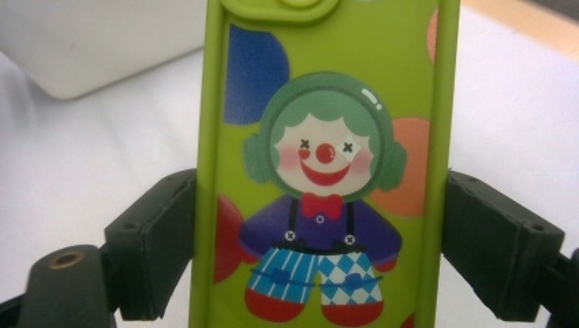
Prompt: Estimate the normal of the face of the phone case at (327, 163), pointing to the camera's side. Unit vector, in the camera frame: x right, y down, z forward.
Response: (-0.02, 0.03, -1.00)

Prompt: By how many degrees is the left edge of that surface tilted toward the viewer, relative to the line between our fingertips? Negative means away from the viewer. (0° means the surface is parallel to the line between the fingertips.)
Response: -2

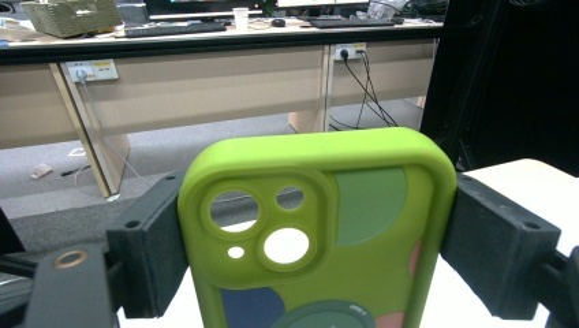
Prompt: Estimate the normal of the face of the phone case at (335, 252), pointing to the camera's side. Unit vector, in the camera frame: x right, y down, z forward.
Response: (0.08, 0.35, -0.93)

